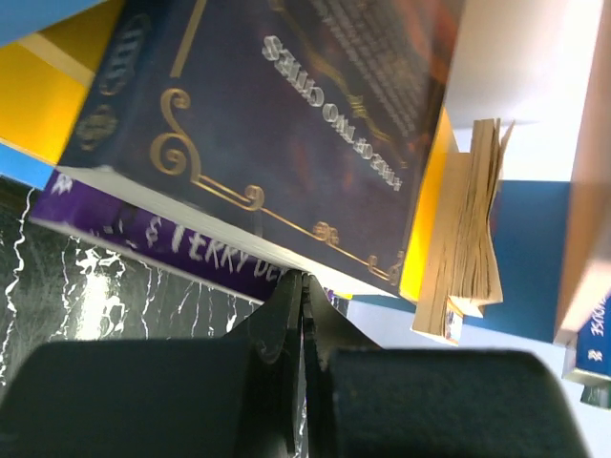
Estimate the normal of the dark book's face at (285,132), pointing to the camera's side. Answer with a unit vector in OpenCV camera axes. x=0.76, y=0.09, z=-0.64
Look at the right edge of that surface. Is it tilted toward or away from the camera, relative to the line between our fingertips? Away from the camera.
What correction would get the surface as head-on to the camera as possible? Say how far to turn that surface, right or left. Turn it left by 47 deg.
